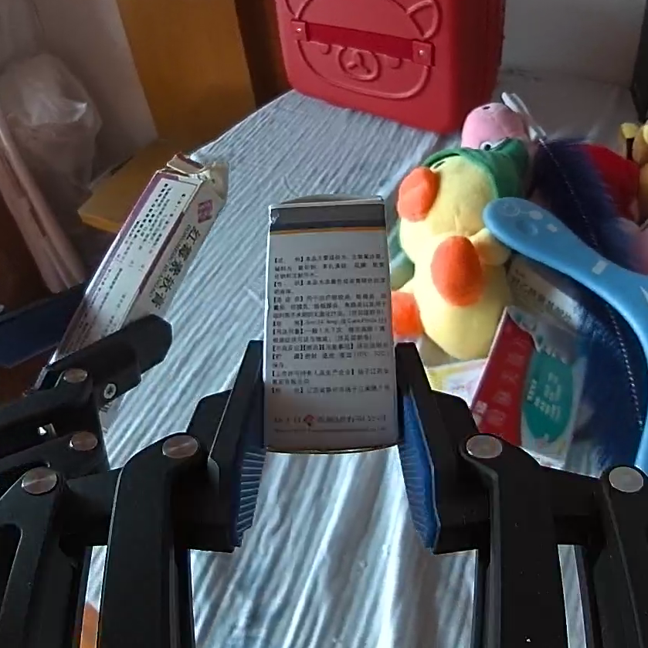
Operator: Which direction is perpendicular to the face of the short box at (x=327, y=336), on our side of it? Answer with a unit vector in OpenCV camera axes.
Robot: [-0.04, -0.16, -0.99]
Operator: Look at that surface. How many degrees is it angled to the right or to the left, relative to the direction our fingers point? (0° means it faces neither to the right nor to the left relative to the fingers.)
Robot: 2° left
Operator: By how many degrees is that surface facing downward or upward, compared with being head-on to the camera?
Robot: 8° up
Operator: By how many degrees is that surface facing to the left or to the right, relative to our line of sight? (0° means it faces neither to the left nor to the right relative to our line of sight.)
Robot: 2° left
